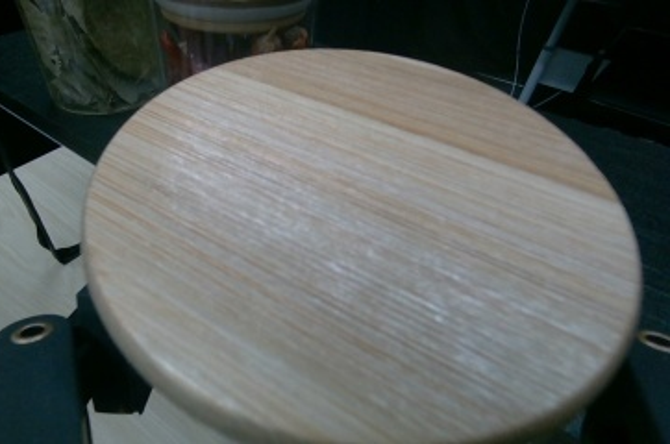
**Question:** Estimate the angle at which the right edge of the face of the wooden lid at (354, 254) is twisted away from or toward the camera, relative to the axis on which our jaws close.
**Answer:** 0 degrees.

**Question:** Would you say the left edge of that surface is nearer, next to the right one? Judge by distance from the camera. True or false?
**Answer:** True.

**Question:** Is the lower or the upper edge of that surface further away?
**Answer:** Upper.

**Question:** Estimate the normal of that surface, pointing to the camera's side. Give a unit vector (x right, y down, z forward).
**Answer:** (0.12, -0.63, -0.77)

